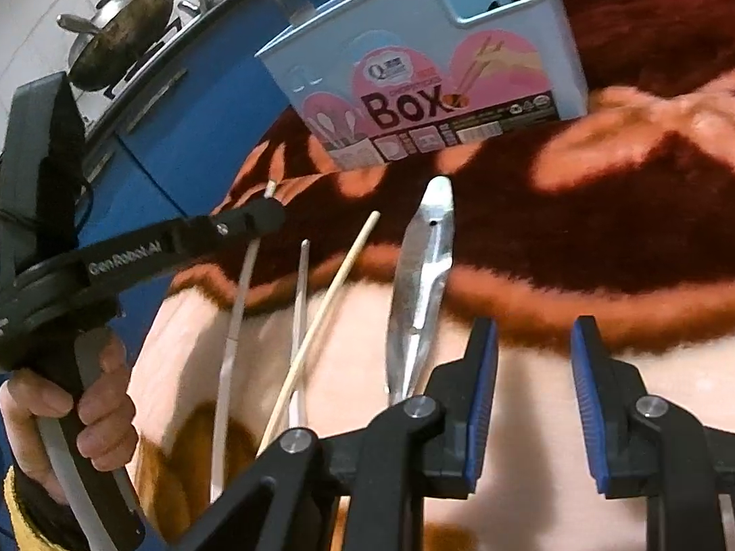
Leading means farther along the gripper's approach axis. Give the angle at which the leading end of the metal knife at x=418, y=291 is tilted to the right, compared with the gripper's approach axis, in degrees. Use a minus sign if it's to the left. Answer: 1
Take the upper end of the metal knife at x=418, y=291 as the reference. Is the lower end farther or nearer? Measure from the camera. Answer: nearer
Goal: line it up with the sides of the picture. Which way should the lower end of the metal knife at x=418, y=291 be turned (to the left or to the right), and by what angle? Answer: turn it 10 degrees to the right
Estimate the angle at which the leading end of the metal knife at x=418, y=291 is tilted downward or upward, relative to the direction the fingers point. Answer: 36 degrees upward
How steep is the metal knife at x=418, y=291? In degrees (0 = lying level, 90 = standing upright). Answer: 3 degrees
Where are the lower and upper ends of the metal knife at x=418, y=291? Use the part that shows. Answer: x=400, y=407 and x=441, y=175
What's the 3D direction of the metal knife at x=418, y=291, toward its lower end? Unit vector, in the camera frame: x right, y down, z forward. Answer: [-0.23, 0.85, -0.47]
